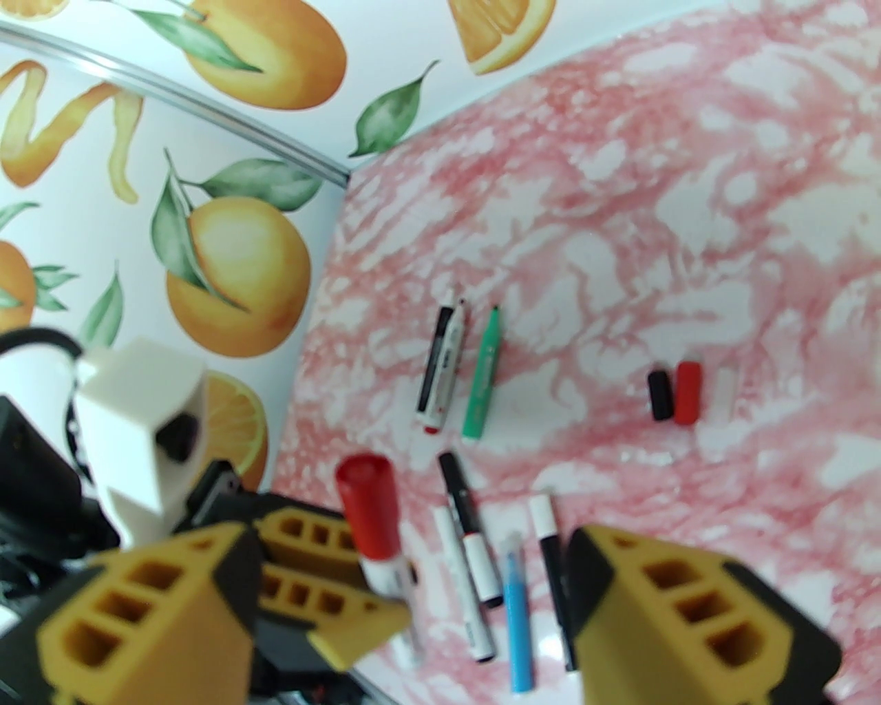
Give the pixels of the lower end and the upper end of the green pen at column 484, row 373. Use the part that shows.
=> column 470, row 440 and column 498, row 306
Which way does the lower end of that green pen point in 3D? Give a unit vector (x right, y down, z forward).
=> [-0.21, 0.96, -0.19]
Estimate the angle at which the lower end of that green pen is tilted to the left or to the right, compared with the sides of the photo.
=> Left by 12 degrees
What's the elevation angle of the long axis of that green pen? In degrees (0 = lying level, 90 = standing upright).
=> 1 degree
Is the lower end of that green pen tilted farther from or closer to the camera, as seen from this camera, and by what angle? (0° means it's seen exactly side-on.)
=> Closer by 10 degrees
